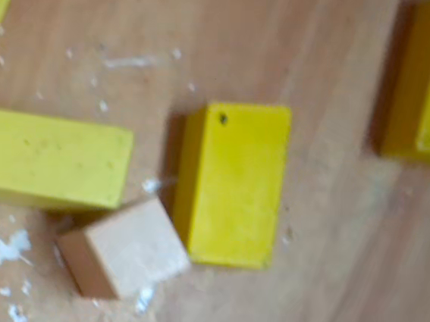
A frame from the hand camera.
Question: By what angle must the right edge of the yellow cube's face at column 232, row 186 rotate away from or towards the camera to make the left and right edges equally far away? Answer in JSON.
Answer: {"turn": "towards", "degrees": 34}

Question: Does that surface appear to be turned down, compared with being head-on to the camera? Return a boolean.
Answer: false

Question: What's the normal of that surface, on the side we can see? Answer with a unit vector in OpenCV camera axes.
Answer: (0.53, -0.18, -0.83)

